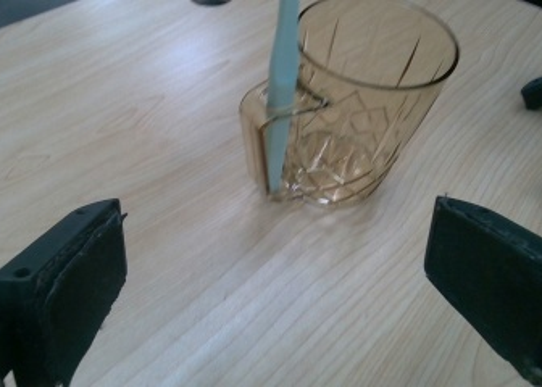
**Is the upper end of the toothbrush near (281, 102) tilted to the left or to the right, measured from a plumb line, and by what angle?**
1 degree left

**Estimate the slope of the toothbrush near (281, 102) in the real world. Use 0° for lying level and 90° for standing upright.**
81 degrees

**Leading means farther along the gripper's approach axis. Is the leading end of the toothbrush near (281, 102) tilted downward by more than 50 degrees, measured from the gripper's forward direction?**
yes

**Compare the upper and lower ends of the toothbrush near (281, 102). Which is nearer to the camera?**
upper

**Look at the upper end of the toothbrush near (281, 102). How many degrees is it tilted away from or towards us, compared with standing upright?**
9 degrees away

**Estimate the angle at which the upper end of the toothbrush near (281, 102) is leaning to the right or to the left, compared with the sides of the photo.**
7 degrees right

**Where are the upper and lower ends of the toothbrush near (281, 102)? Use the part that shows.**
(294, 0) and (270, 192)

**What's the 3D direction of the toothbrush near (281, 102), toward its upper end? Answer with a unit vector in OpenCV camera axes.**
[0.08, -0.69, -0.72]

